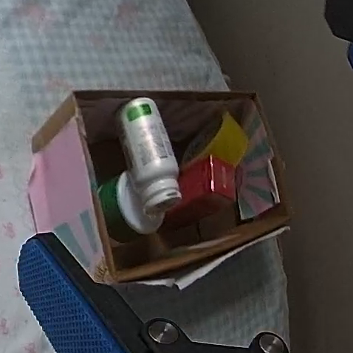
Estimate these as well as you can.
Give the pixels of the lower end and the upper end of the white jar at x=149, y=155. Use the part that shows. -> x=162, y=213 and x=133, y=99
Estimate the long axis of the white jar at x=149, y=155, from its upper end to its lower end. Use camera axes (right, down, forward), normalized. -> x=0.28, y=0.93, z=-0.24
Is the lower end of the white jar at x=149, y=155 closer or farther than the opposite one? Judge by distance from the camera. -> Closer.
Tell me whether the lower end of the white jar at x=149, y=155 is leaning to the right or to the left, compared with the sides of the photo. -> Right.
